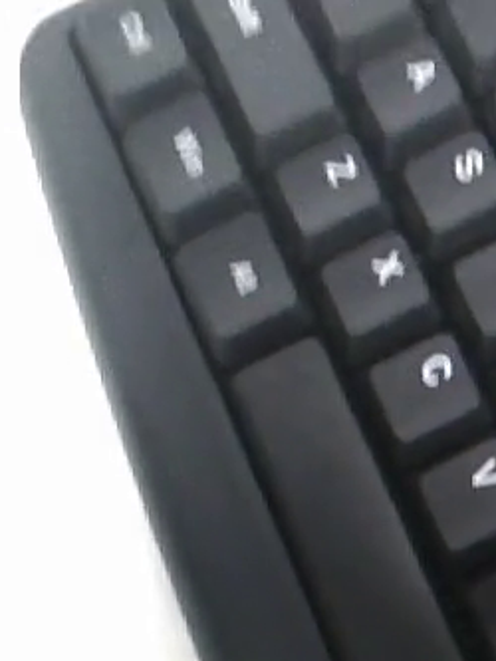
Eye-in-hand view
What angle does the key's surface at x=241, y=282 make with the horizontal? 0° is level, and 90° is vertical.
4°
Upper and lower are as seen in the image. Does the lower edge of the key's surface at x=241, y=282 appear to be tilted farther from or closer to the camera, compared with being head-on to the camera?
Closer
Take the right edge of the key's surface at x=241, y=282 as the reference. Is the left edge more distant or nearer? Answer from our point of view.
More distant
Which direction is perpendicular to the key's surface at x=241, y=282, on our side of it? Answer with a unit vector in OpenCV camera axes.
x=-0.46, y=-0.27, z=-0.85
